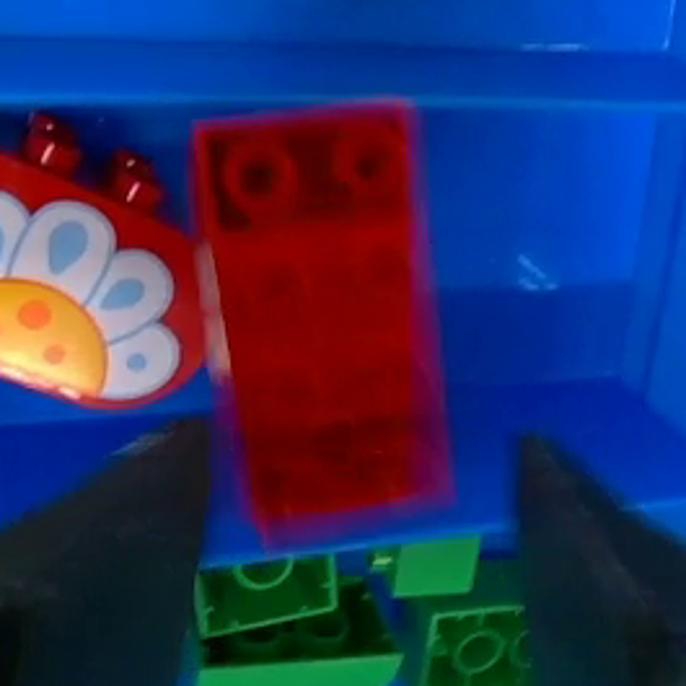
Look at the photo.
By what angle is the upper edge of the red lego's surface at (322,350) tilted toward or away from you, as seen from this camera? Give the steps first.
Normal (right, down, forward): [0.19, 0.18, -0.97]
Result: toward me by 11°

